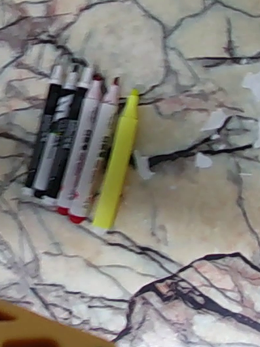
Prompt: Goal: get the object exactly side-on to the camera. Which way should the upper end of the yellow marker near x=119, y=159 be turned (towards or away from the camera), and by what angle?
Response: turn it away from the camera by 1 degree

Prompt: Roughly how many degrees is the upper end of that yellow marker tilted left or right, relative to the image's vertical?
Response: right by 14 degrees

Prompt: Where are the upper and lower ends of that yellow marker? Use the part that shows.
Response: x=134, y=89 and x=100, y=228

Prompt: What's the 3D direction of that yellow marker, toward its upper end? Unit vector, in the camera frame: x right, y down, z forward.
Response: (0.23, -0.97, -0.04)

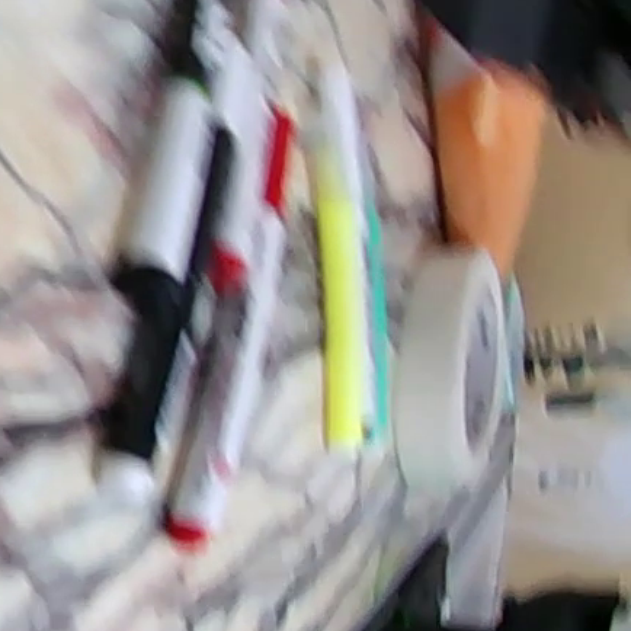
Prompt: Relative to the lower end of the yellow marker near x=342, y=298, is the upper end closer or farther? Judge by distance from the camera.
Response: closer

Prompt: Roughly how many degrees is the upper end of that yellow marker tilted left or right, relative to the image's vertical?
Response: left by 3 degrees

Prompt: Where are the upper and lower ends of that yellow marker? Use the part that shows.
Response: x=327, y=144 and x=344, y=451

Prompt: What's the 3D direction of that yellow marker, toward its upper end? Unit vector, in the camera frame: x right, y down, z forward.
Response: (-0.09, -0.98, -0.17)

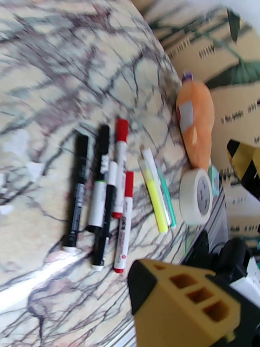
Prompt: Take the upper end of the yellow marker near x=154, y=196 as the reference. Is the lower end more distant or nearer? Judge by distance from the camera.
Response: more distant

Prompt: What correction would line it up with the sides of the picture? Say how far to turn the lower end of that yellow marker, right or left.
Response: turn it left by 17 degrees

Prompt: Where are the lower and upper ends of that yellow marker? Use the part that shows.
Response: x=165, y=232 and x=142, y=160

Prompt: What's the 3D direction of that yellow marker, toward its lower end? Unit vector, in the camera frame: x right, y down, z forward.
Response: (0.36, 0.91, 0.18)

